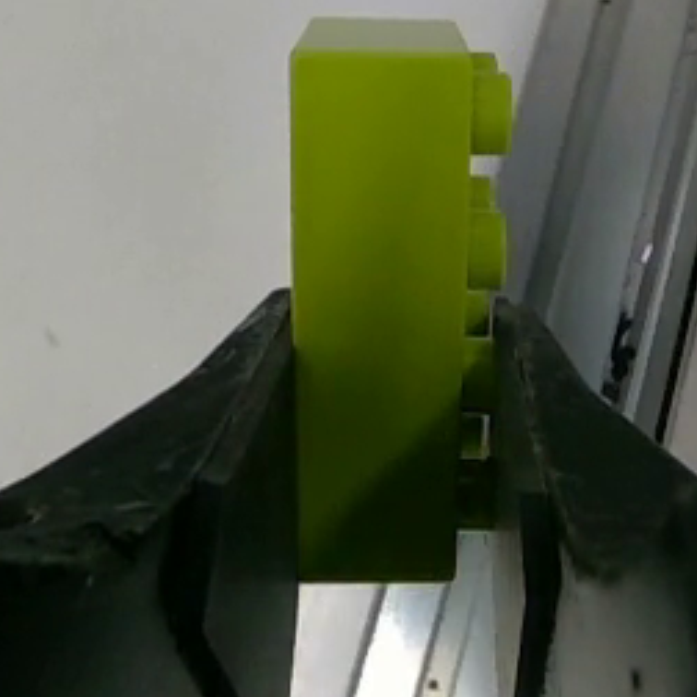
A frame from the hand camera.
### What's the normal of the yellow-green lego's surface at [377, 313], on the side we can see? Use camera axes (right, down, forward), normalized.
x=-0.02, y=0.37, z=-0.93

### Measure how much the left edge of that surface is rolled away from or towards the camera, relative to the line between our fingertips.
towards by 4 deg

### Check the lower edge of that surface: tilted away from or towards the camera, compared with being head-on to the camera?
away

